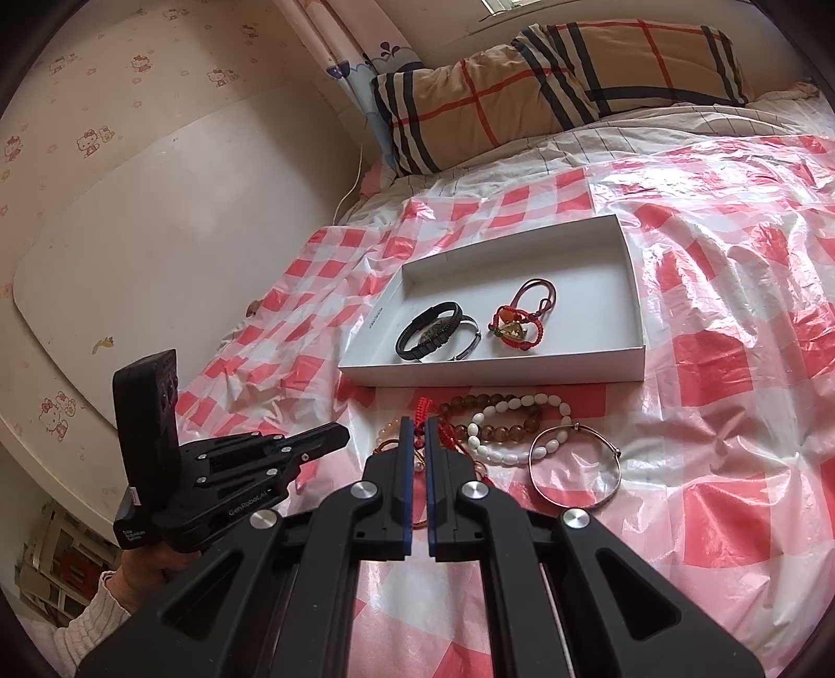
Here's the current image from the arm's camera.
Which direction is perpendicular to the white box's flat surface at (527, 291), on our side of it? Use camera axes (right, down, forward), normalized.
(-0.51, -0.65, -0.57)
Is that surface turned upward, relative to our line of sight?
Yes.
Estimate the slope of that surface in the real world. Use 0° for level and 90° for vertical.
2°.
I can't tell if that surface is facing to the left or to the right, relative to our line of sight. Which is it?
Left.
